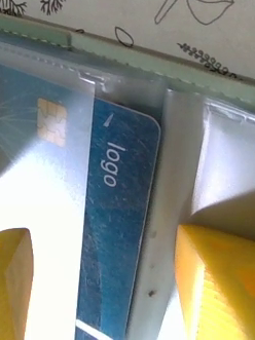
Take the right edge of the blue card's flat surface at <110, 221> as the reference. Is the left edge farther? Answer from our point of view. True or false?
true
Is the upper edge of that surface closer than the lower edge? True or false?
true
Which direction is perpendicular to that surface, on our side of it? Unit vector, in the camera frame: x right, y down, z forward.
[-0.48, 0.45, -0.75]
